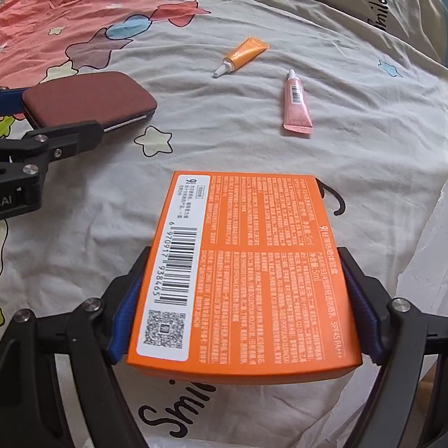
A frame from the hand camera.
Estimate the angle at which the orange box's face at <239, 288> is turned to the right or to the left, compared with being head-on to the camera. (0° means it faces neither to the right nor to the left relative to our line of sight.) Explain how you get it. Normal (right, down, forward): [0.00, -0.66, -0.75]
Result: To the right by 3°.
